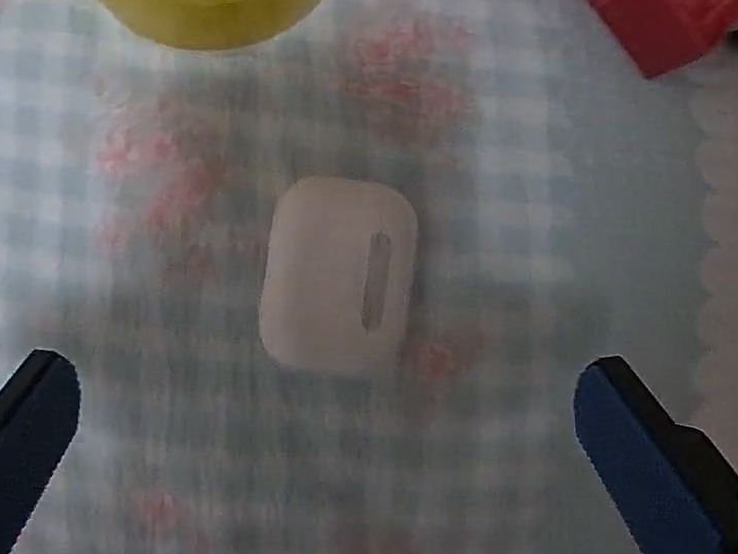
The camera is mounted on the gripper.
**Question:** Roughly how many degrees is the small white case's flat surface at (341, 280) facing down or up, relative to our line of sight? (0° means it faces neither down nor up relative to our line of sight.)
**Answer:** 3° down

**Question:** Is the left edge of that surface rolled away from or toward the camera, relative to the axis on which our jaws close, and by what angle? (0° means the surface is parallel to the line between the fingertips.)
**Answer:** 7° toward the camera

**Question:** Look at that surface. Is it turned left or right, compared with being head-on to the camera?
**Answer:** right

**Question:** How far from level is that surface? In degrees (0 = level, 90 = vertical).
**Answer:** 0°

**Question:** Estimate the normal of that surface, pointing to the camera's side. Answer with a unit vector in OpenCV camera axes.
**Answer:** [0.19, 0.04, -0.98]

